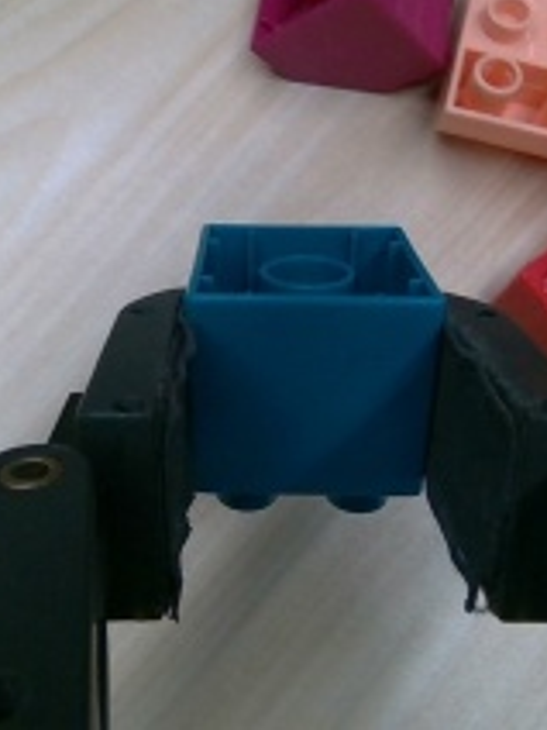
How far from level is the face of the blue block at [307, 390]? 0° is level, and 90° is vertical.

34 degrees

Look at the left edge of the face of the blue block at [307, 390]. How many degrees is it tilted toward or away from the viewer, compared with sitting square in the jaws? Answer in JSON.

{"direction": "away", "degrees": 1}

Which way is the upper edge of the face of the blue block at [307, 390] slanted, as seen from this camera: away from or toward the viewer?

Toward

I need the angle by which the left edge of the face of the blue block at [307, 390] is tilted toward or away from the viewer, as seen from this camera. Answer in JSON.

{"direction": "toward", "degrees": 4}

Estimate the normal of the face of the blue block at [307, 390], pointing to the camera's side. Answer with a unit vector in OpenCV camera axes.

(0.03, 0.31, -0.95)

